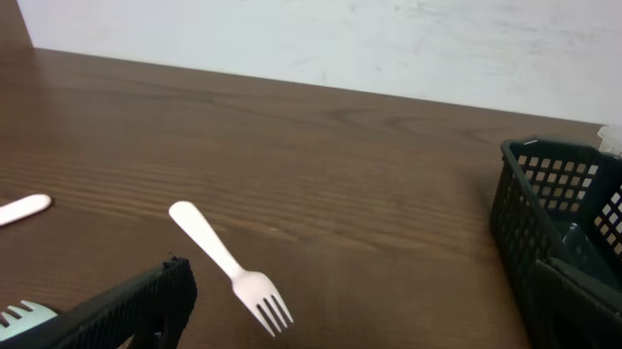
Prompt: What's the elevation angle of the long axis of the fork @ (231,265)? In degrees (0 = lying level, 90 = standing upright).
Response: 1°

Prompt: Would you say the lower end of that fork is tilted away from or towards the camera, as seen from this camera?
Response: towards

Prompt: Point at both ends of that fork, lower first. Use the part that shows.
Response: (286,328) and (176,202)

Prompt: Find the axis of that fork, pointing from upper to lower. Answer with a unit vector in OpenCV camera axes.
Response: x=0.65, y=0.47, z=-0.60

